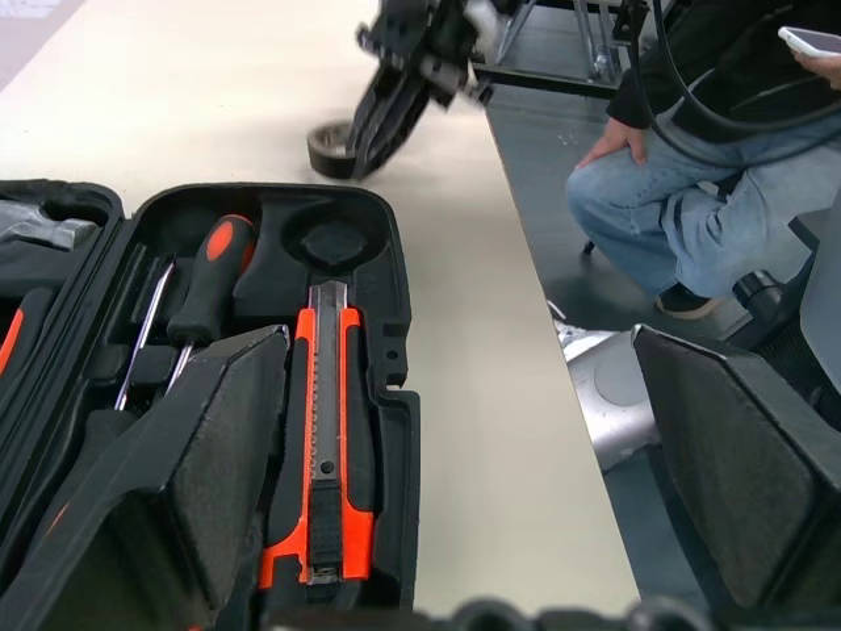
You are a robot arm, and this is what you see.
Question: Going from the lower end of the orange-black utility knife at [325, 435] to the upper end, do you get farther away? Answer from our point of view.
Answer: Yep.

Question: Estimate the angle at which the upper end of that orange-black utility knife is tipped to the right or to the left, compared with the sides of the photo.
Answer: 3 degrees to the right.

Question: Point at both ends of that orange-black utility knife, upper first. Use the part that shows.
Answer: [333, 281] and [317, 609]

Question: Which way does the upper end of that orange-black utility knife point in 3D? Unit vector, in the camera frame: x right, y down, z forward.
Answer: x=-0.06, y=-0.78, z=0.62

